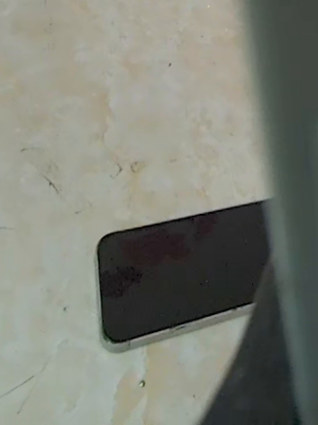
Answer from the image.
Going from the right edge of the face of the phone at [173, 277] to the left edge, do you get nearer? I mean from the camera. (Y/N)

Y

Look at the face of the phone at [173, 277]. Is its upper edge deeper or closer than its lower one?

deeper

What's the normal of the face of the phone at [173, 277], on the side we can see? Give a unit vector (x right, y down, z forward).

[0.13, -0.58, -0.80]

